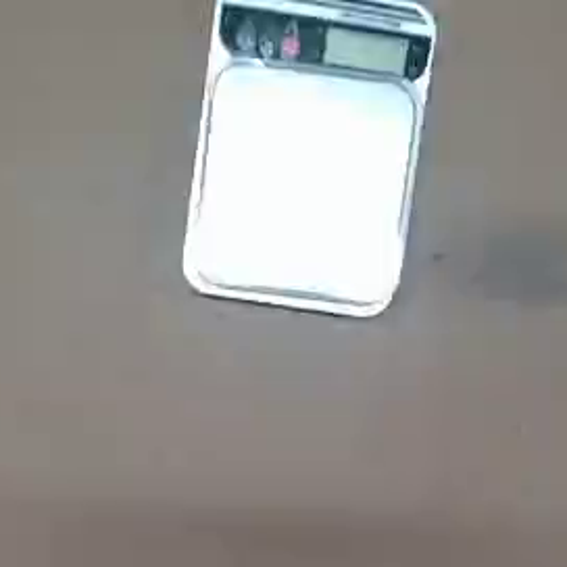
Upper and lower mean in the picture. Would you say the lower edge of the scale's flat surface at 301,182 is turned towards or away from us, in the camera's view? towards us
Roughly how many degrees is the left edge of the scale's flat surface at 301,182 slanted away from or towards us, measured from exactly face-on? towards us by 2°
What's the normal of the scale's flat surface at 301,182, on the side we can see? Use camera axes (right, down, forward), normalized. x=0.02, y=-0.07, z=-1.00
